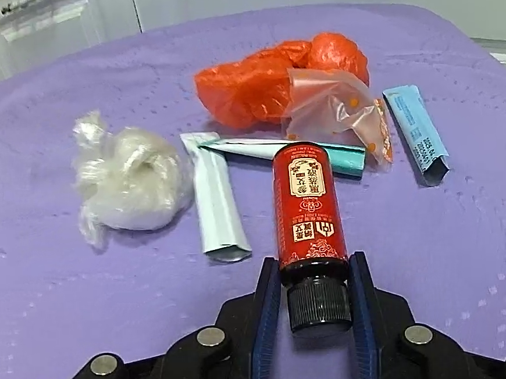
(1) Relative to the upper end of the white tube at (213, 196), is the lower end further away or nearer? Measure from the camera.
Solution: nearer
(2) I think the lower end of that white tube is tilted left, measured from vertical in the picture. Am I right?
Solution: nope
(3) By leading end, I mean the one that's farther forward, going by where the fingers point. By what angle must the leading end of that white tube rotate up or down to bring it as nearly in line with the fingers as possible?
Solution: turn it down by 28°
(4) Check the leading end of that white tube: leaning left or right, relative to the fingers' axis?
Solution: left
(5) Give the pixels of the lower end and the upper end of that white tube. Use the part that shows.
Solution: (230, 263) and (199, 129)
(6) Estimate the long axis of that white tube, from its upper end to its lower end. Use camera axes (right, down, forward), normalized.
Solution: [0.24, 0.66, -0.71]
